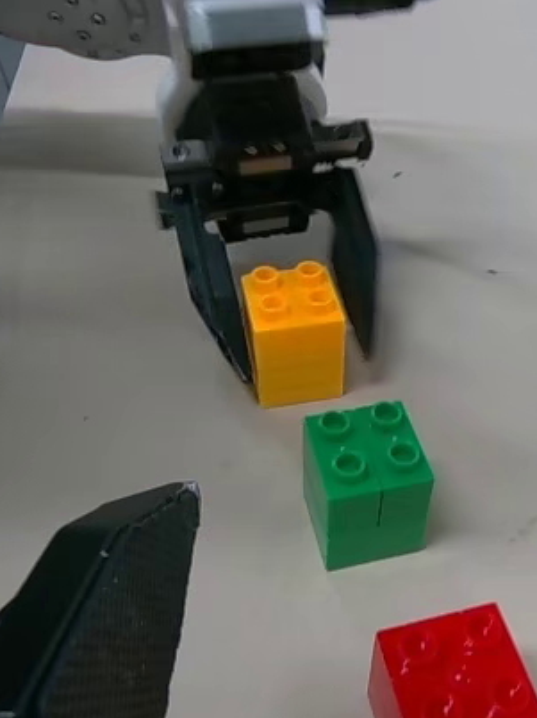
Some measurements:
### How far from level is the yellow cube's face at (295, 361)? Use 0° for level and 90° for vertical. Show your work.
Normal (right, down, forward): [0.18, 0.62, -0.76]
Up: [-0.03, -0.73, -0.68]
Result: 87 degrees

